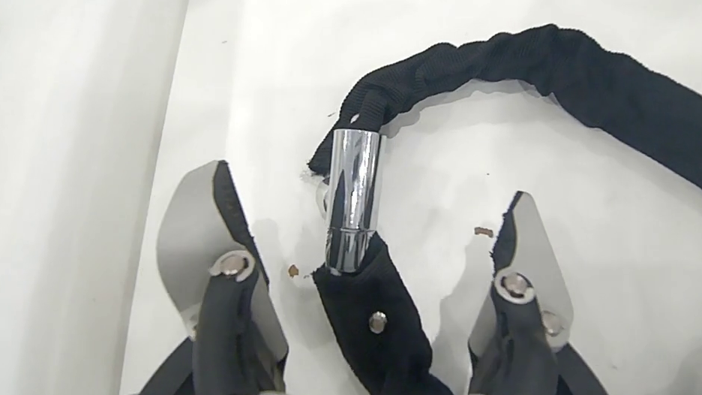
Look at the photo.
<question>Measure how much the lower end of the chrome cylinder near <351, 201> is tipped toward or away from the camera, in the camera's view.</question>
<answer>away from the camera by 1 degree</answer>
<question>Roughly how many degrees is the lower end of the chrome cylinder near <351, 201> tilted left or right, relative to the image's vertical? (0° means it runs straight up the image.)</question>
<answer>left by 5 degrees</answer>
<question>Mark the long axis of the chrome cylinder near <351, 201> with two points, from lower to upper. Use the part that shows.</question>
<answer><345, 273> and <357, 129></answer>
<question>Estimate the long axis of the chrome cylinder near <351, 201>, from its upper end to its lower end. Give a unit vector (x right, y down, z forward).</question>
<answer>[-0.08, 1.00, 0.00]</answer>
